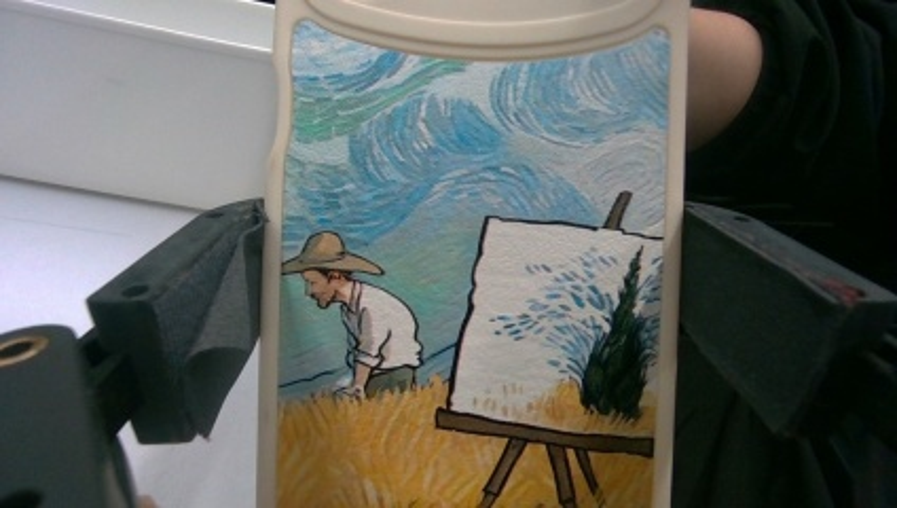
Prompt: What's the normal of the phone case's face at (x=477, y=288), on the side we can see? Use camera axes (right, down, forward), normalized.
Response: (-0.01, -0.08, -1.00)

